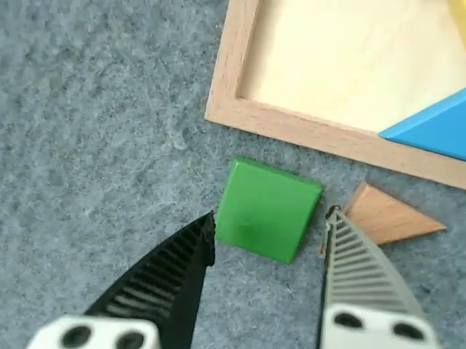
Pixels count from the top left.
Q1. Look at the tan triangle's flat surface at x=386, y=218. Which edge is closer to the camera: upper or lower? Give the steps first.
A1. Normal (right, down, forward): x=-0.10, y=0.24, z=-0.96
Result: the upper edge

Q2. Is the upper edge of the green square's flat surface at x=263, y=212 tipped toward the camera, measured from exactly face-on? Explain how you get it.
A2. Normal (right, down, forward): x=-0.13, y=0.27, z=-0.95
Result: yep

